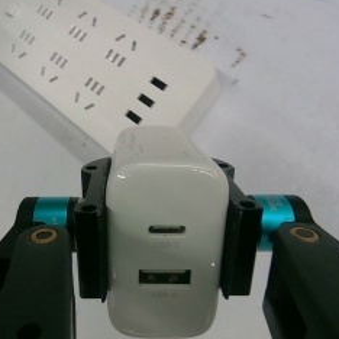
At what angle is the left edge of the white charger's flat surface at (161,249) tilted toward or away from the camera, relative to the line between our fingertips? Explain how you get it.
Normal (right, down, forward): x=0.12, y=0.27, z=-0.95
Line between the fingertips: x=0.99, y=0.00, z=0.16
Result: Away from the camera by 2 degrees.
